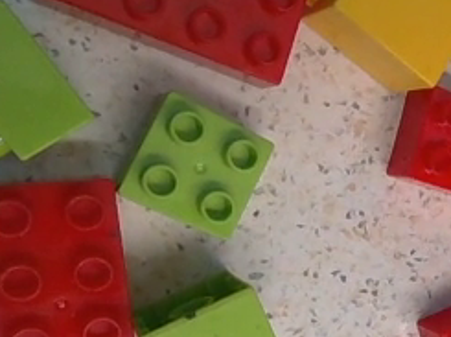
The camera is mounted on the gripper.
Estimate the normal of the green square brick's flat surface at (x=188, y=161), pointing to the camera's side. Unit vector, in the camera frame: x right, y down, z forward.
(0.21, 0.03, -0.98)
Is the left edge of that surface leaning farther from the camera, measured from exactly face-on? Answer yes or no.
No.
